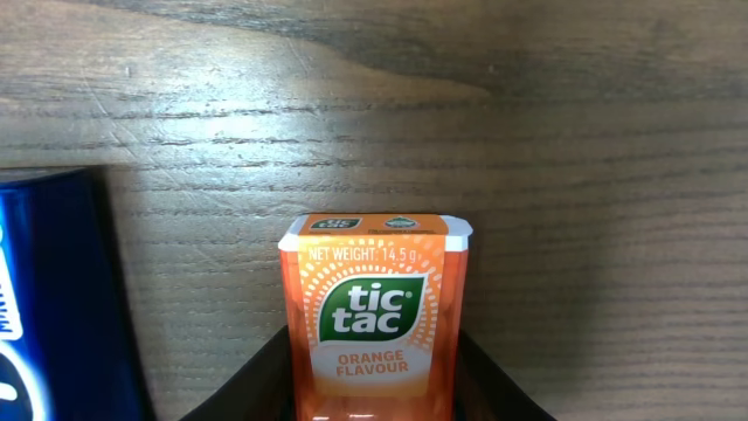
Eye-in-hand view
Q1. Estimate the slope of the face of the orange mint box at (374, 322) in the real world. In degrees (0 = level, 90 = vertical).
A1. 4 degrees

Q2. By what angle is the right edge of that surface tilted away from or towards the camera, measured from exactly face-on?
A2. Away by 2 degrees

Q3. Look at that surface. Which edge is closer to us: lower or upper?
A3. Upper

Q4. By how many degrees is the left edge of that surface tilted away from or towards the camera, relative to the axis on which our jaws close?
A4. Towards by 5 degrees

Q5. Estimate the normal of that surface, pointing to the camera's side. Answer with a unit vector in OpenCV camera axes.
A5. (0.03, 0.18, -0.98)

